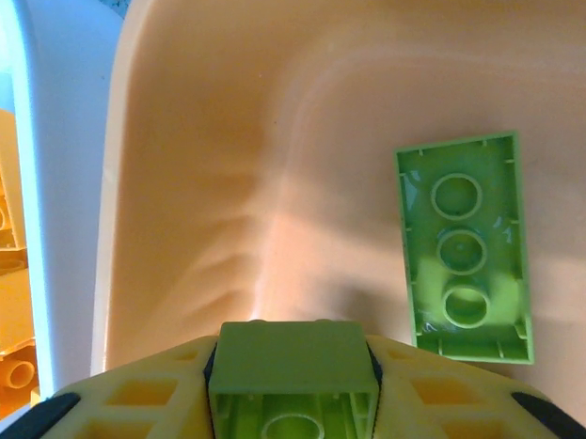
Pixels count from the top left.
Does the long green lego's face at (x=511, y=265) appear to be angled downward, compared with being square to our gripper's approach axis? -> no
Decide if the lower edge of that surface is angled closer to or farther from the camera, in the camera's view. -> farther
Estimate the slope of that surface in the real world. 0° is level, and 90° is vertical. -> 0°
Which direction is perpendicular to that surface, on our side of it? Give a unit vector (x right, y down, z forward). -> (-0.35, 0.18, -0.92)
